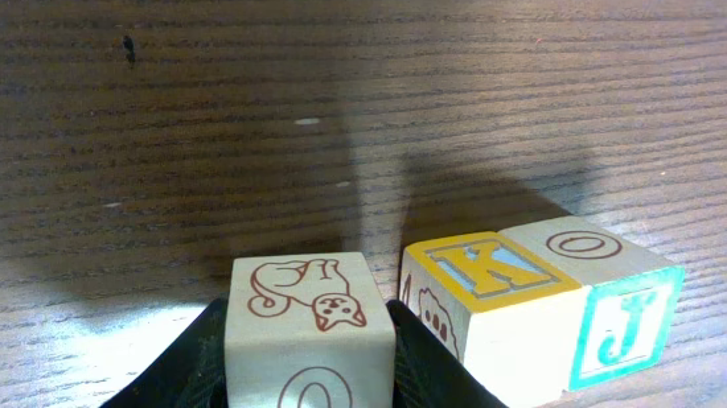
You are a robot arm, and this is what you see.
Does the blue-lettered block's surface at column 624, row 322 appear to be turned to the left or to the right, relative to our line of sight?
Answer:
Right
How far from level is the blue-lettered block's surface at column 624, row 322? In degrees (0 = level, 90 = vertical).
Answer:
3 degrees
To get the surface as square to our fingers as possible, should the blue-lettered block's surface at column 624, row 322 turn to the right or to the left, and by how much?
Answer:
Turn it 15 degrees left
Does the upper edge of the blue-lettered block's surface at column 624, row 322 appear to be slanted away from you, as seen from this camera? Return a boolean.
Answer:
False
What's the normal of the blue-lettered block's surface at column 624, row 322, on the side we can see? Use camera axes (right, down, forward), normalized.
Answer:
x=0.36, y=0.32, z=-0.87
